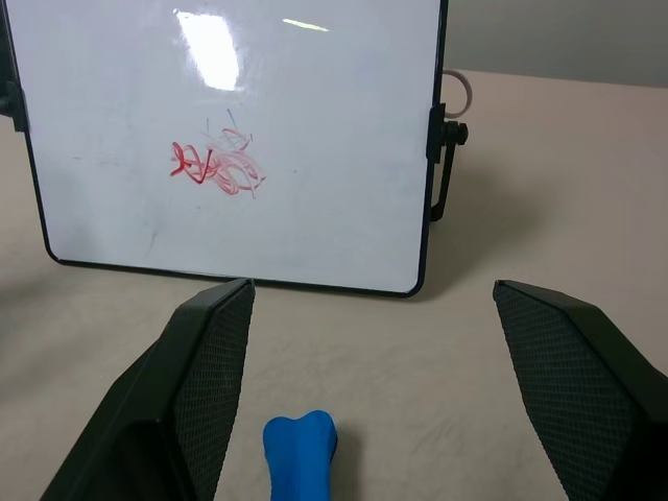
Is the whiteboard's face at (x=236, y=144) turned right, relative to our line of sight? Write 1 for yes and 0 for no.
0
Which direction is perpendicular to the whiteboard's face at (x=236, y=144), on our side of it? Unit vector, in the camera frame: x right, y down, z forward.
x=-0.18, y=0.27, z=-0.95
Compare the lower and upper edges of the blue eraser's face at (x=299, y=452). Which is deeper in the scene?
the upper edge
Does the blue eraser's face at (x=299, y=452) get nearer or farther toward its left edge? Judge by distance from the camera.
farther
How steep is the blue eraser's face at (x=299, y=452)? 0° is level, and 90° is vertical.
7 degrees
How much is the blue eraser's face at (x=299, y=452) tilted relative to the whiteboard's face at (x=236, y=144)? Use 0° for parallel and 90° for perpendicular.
61 degrees
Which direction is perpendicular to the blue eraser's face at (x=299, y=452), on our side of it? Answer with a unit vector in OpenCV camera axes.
x=-0.17, y=-0.71, z=-0.68
